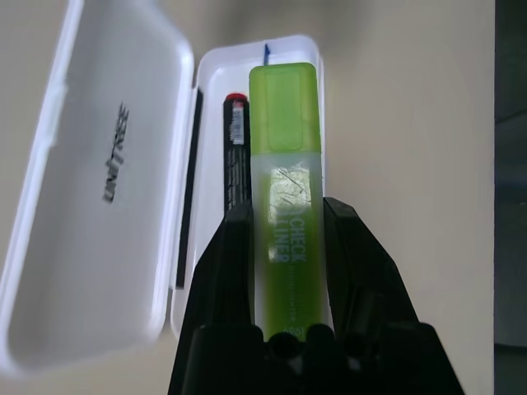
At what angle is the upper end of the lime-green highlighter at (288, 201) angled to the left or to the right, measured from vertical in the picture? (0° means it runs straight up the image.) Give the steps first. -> Ends: upper (287, 63); lower (289, 339)
Result: 1° to the left.
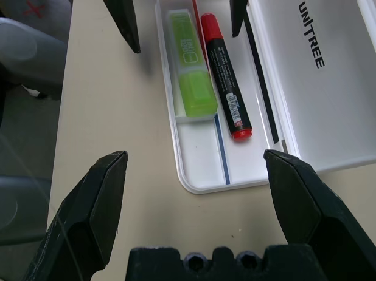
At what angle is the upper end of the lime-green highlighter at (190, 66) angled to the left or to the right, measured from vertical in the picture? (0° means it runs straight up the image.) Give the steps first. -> Ends: upper (177, 8); lower (202, 117)
Result: 13° to the left.
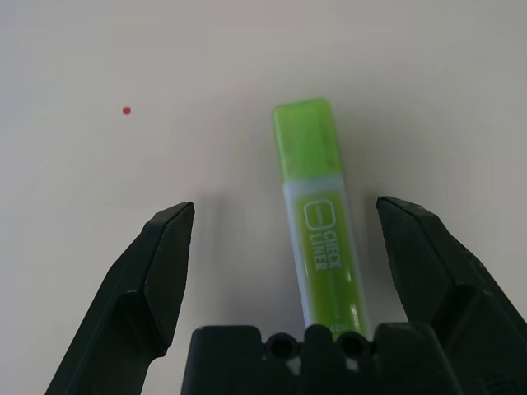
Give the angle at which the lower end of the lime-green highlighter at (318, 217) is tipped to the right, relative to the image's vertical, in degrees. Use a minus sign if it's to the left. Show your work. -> Ends: lower (336, 339); upper (301, 101)
Result: 8
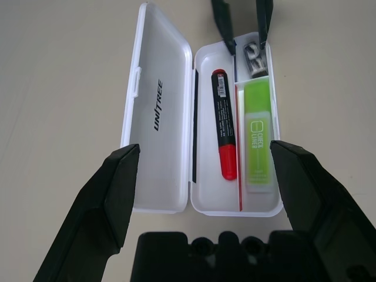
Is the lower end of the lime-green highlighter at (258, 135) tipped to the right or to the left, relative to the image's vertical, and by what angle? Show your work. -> Ends: lower (258, 192); upper (257, 78)
Result: 1° to the right.
